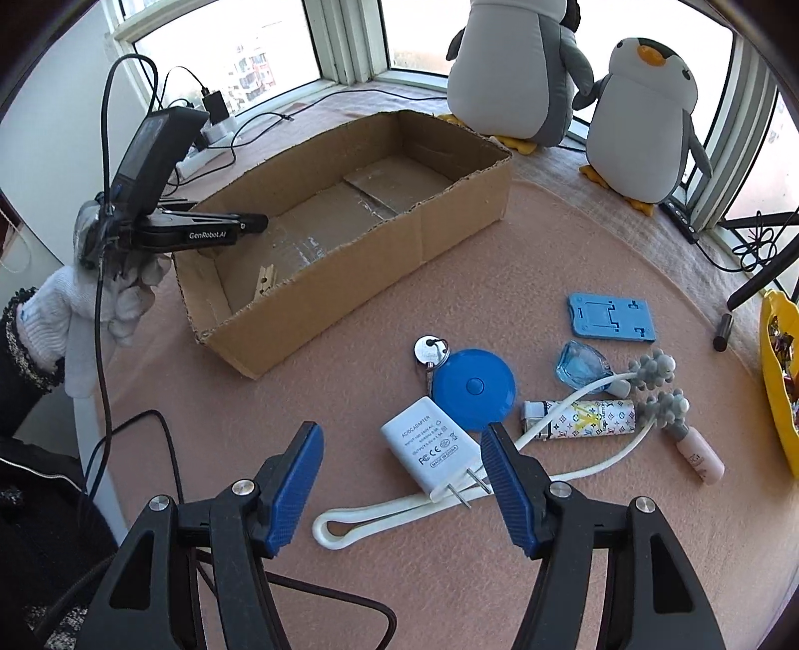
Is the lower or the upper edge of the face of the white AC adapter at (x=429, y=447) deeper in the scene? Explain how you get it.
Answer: Normal (right, down, forward): x=-0.15, y=-0.66, z=-0.74
Result: Upper.
